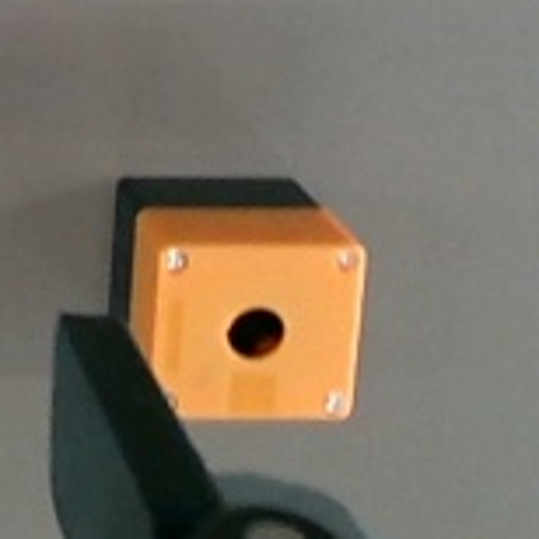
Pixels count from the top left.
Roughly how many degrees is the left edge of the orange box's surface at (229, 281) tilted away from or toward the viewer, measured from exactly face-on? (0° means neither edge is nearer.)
17 degrees toward
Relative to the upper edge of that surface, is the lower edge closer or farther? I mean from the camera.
farther
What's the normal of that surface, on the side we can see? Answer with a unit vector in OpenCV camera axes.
x=0.29, y=0.45, z=-0.84
